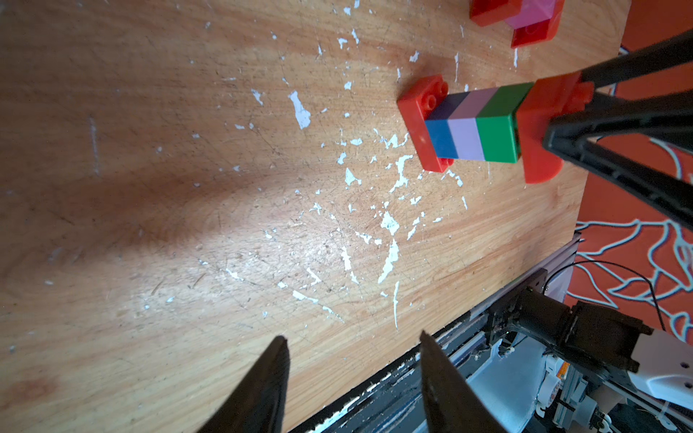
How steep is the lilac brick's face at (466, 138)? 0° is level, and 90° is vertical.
86 deg.
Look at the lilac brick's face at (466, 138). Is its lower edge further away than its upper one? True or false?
True.
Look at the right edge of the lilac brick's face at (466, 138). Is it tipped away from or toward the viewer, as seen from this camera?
Toward the viewer.
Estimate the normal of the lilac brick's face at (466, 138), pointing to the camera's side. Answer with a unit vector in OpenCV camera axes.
x=-0.66, y=0.67, z=-0.33
